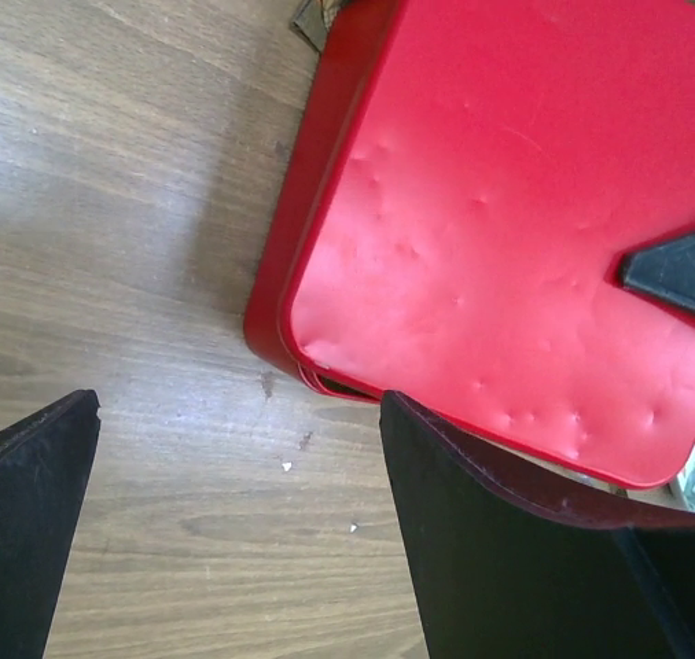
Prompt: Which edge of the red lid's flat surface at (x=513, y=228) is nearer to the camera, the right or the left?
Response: Left.

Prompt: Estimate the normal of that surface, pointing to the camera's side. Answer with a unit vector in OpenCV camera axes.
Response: (0.26, 0.08, -0.96)

